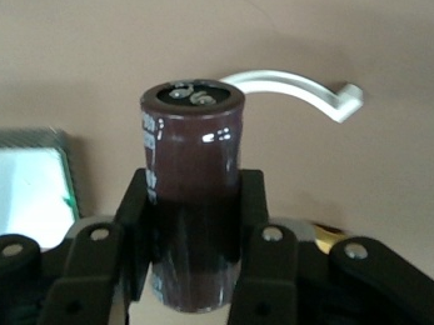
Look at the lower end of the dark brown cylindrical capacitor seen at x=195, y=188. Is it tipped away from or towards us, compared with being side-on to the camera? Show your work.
Ends: lower x=197, y=312; upper x=194, y=80
Axis, upper to lower (right, down, forward): [0.01, 0.92, 0.39]
Result: Away from us

